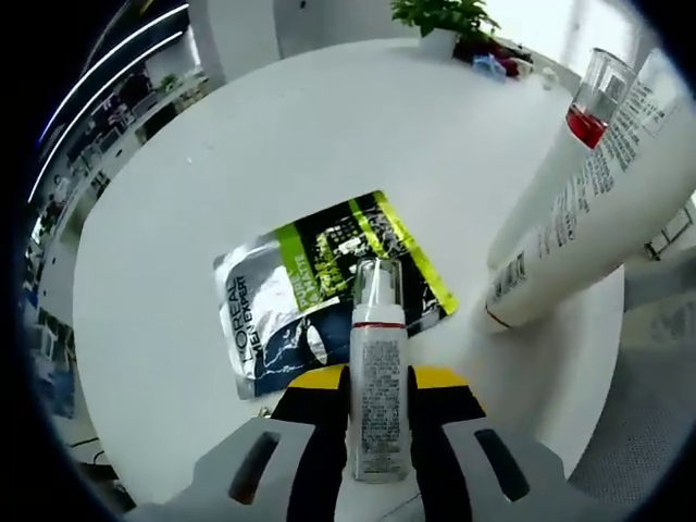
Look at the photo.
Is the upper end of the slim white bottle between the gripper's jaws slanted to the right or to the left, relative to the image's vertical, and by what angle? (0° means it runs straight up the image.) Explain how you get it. Ends: upper x=377, y=259; lower x=379, y=482
Result: 0°.
